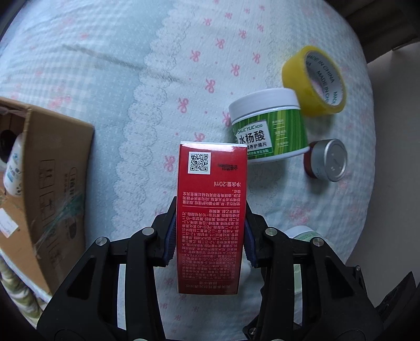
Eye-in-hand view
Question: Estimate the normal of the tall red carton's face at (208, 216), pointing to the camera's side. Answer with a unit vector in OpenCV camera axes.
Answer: (0.07, -0.03, -1.00)

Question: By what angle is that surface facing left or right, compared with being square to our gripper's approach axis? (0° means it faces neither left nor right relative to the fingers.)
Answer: 4 degrees right

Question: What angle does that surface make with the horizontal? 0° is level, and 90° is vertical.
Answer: 11 degrees

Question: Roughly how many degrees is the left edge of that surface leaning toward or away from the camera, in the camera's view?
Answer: 4 degrees toward

